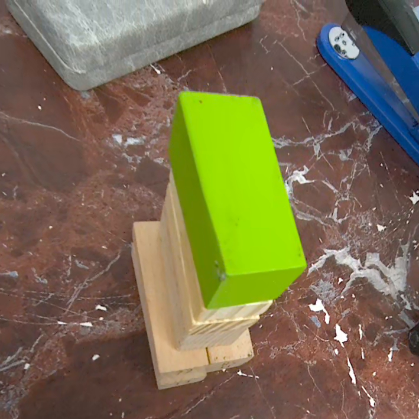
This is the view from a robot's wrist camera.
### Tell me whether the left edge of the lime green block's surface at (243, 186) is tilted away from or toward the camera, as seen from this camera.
Toward.

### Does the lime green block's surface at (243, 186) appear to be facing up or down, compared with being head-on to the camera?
Up.

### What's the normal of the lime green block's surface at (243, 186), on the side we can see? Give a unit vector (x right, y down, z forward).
[0.23, -0.52, -0.82]

